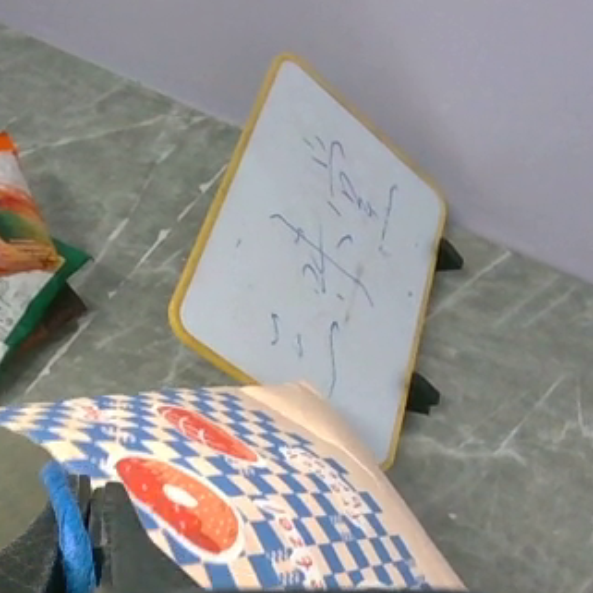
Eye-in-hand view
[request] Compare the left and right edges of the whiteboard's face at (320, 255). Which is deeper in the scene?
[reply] right
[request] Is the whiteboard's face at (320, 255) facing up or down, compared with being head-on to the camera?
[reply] up
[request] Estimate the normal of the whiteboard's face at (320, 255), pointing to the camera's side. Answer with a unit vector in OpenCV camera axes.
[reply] (0.67, -0.34, -0.66)
